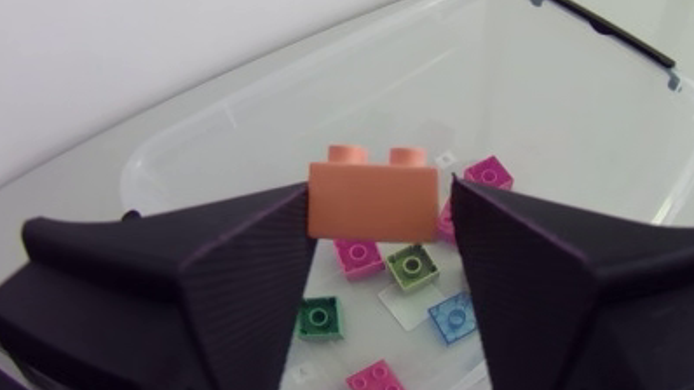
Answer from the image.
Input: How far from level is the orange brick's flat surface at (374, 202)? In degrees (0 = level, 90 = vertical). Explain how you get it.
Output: Normal (right, down, forward): (-0.02, 0.08, -1.00)
Up: (-0.15, -0.51, -0.85)
Result: 36 deg
